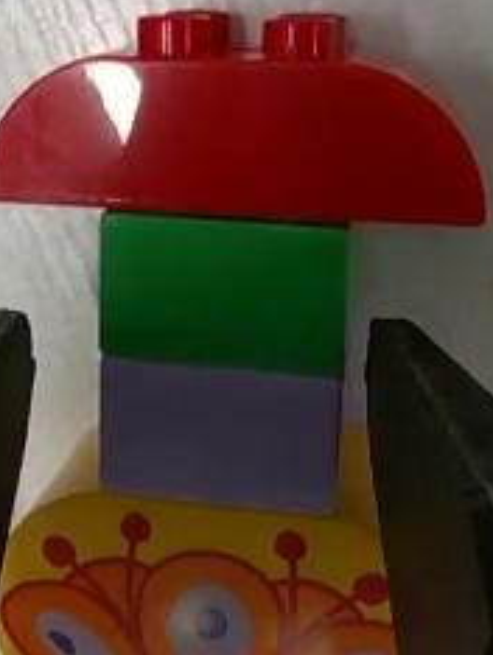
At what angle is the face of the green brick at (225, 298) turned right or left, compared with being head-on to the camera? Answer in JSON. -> {"direction": "left", "degrees": 10}
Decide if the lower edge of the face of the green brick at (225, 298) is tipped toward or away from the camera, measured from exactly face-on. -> Away
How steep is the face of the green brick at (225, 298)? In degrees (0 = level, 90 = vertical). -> 5°
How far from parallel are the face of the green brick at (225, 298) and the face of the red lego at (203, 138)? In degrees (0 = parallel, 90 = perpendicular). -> 2°
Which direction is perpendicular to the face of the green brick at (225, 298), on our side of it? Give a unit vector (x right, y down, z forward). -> [-0.15, 0.23, -0.96]
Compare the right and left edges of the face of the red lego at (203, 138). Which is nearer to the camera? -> Right
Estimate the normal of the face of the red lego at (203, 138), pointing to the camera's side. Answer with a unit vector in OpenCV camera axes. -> [-0.13, 0.27, -0.95]
